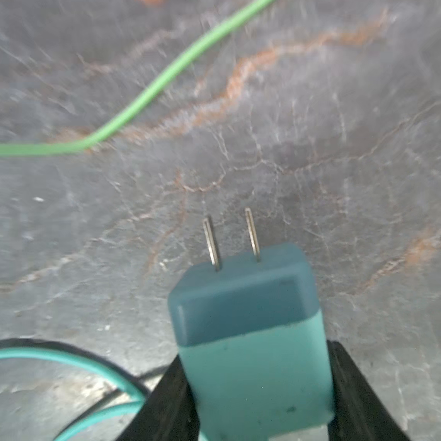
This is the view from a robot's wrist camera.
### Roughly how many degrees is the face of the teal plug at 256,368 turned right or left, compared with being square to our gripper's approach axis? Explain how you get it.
Normal (right, down, forward): (-0.11, 0.15, -0.98)
Fingers: (0.12, -0.49, 0.86)
Result: 2° right.

